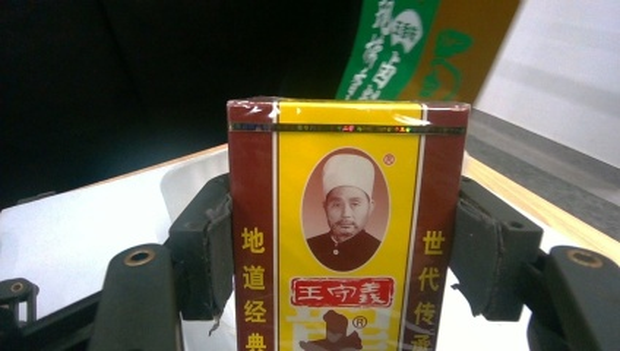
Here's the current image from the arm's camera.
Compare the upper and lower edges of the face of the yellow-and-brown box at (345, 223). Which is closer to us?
Upper
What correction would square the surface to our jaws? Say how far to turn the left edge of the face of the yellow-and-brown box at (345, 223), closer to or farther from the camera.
0 degrees
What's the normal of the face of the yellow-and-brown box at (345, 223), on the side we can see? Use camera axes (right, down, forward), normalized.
(0.01, 0.21, -0.98)
